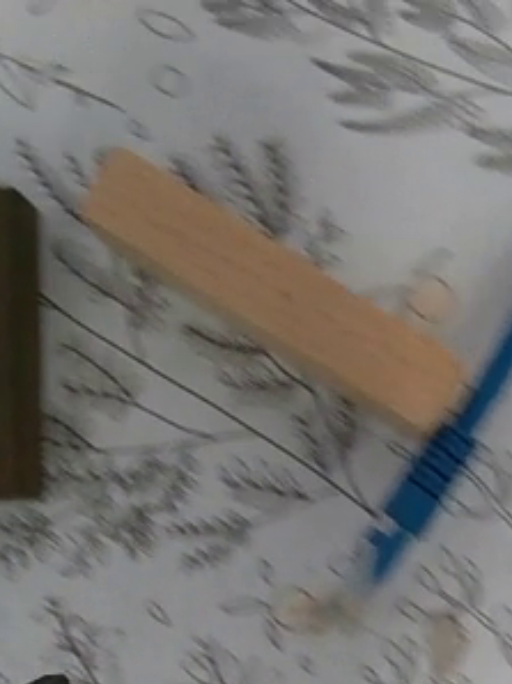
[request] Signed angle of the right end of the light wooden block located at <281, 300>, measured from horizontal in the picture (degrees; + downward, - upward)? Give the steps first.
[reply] Ends: right <454, 413>; left <93, 177>
Result: 33
